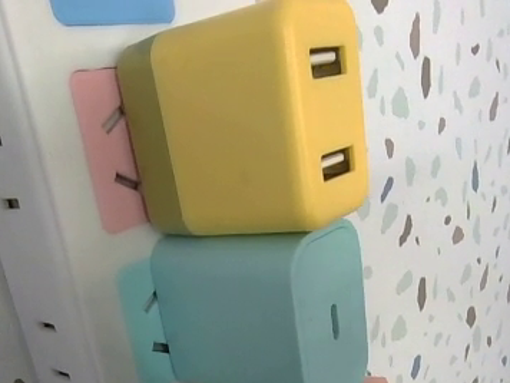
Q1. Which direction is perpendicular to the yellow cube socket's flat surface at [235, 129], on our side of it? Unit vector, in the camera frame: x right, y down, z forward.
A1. (-0.48, 0.18, -0.86)

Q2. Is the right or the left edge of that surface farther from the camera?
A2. left

